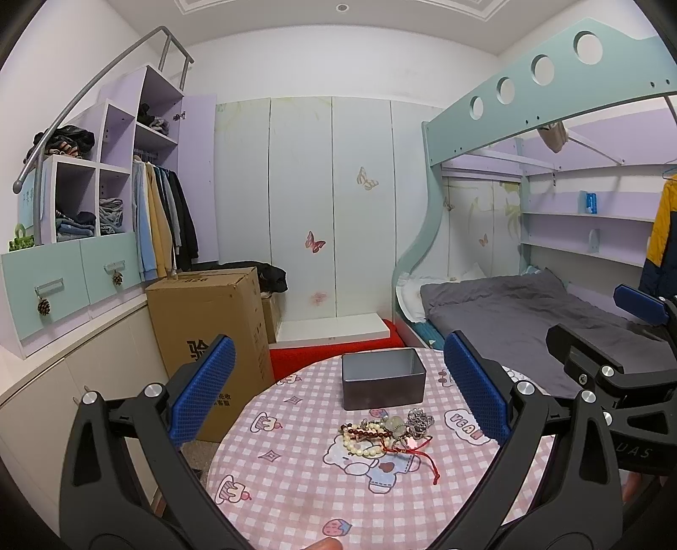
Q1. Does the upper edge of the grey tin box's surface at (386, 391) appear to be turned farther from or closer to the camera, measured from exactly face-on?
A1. Closer.

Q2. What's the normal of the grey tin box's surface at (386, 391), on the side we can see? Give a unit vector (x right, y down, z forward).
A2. x=0.00, y=0.22, z=-0.98

